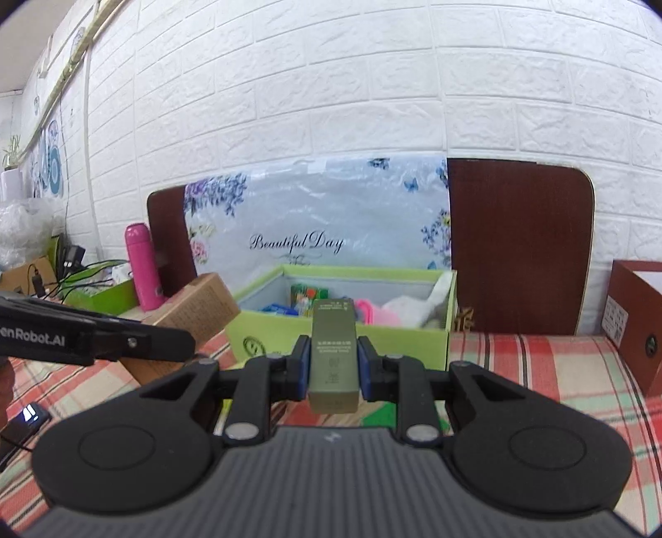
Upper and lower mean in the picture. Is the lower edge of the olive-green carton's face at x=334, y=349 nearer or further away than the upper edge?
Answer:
nearer
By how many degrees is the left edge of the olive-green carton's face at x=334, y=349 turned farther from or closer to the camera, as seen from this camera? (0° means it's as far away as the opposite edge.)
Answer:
farther from the camera by 4 degrees
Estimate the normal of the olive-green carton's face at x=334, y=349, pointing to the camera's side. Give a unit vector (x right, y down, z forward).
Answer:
[-0.06, -0.82, -0.56]
